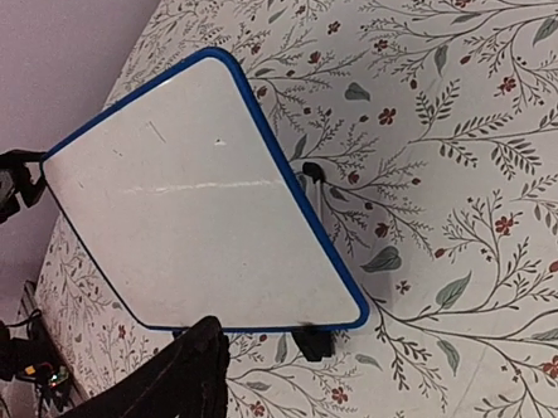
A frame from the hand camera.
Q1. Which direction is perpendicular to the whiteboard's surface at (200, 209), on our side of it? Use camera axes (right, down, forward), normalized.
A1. [-0.45, 0.53, -0.72]

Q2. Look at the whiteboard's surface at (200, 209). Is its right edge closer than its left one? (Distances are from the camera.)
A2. Yes.

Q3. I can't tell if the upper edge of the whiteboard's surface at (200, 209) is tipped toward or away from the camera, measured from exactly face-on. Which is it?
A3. Toward the camera.

